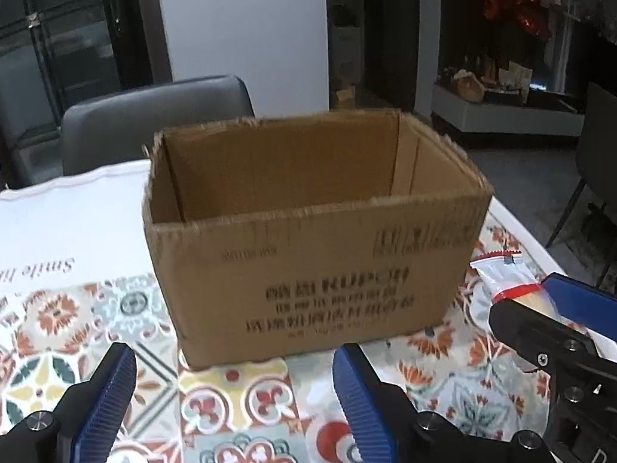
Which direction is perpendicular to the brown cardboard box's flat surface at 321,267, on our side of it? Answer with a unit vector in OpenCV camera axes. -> [0.23, 0.62, -0.75]
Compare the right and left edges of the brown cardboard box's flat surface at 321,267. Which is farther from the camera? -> right
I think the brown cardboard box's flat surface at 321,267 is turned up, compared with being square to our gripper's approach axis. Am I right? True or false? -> false
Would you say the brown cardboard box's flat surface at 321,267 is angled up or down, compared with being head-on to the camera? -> down
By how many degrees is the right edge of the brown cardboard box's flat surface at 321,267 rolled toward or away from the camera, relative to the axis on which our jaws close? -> 4 deg away
